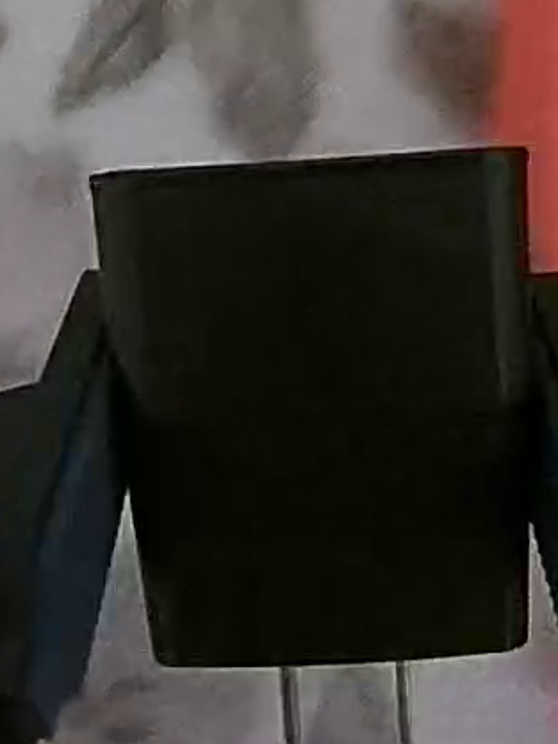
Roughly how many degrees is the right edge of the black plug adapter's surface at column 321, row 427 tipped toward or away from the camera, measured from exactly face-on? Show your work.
Normal (right, down, forward): [-0.10, 0.26, -0.96]
Result: 4° toward the camera

